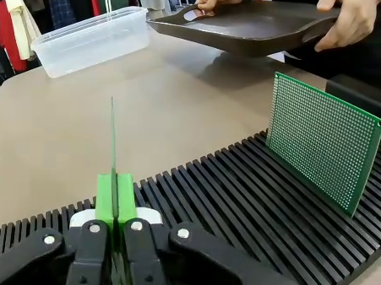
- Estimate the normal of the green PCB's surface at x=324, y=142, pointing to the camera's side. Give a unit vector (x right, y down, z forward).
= (-0.91, 0.15, -0.38)
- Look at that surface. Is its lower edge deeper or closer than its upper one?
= deeper
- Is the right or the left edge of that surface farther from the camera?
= left
